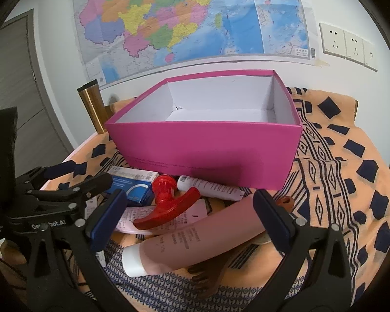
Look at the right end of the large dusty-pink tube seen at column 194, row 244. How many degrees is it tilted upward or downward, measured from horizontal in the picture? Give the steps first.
Ends: right column 261, row 209; left column 122, row 264
Result: 22° up.
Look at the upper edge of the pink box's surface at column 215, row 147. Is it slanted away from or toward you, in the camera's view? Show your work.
Normal (right, down, forward): (-0.34, 0.68, -0.64)
Result: Toward.
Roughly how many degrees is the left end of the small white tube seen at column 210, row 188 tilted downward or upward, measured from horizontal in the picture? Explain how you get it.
Ends: left column 178, row 179; right column 243, row 197
Result: 15° up.
